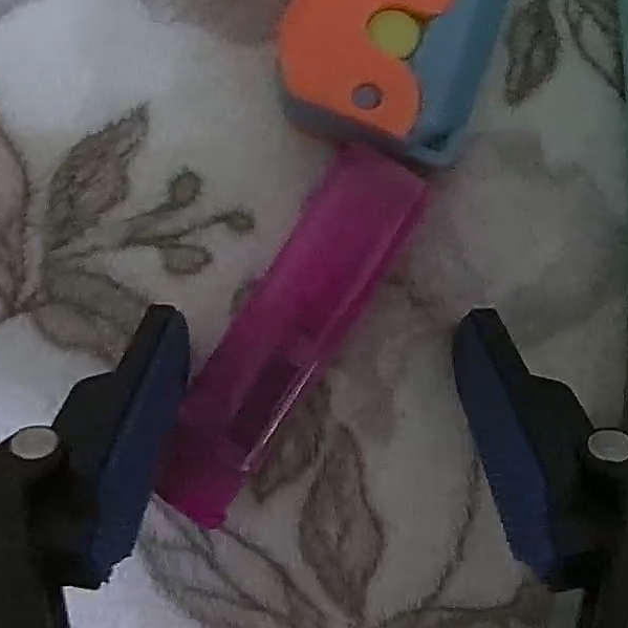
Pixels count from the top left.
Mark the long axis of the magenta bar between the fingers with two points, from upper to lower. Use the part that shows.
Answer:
x=395, y=161 and x=169, y=506
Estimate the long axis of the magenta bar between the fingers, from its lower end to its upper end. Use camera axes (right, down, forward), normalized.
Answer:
[0.54, -0.84, 0.02]
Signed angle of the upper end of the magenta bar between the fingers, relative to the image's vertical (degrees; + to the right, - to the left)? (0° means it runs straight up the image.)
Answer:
33
